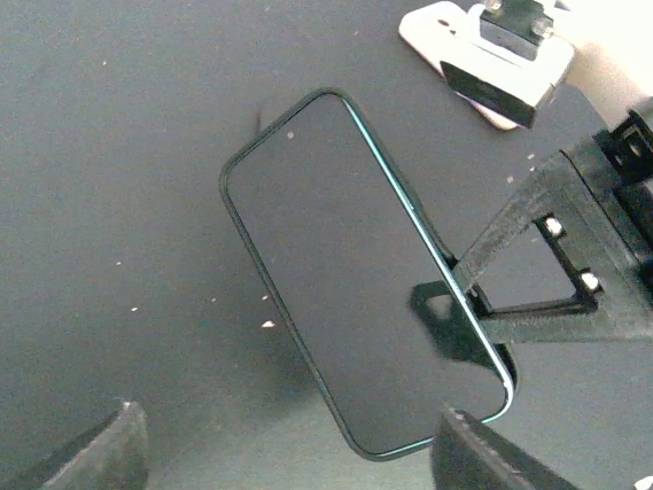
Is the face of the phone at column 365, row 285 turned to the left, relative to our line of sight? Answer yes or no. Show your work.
Normal (right, down, forward): (-0.39, 0.03, -0.92)
Result: yes

